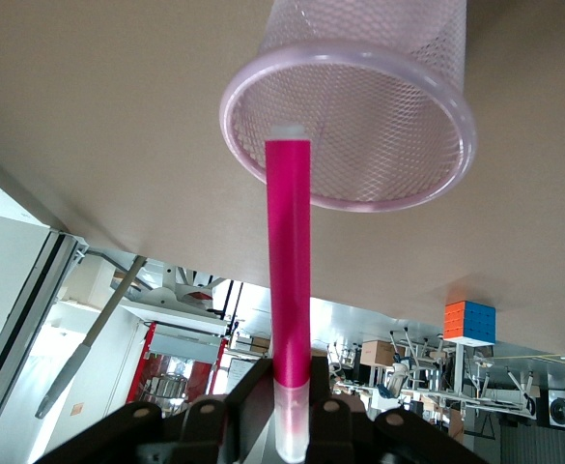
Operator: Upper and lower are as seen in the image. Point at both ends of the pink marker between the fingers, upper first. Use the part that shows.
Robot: <288, 126> and <291, 462>
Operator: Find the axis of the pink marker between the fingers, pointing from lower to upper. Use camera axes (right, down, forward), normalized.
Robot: [-0.01, -0.96, -0.28]
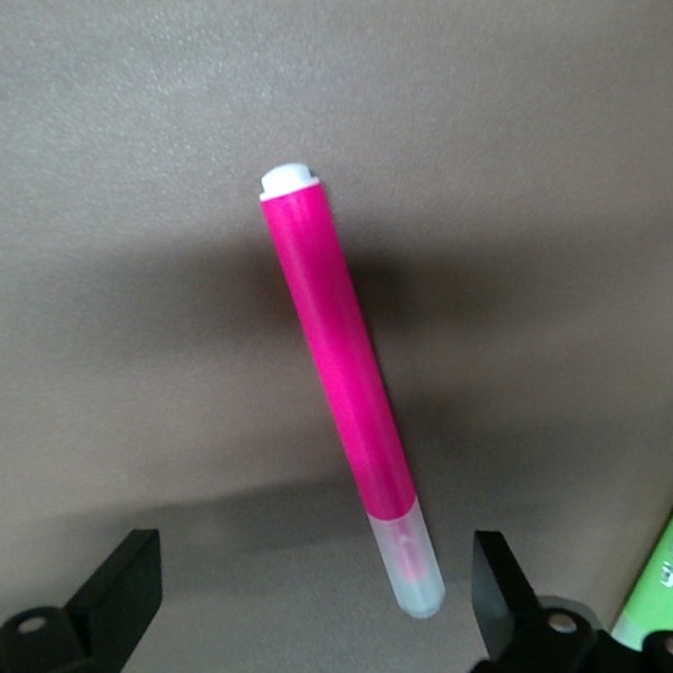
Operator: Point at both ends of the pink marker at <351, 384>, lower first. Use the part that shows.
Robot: <428, 616> and <280, 166>
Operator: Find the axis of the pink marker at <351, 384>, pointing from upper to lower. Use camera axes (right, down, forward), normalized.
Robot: [0.30, 0.91, 0.29]
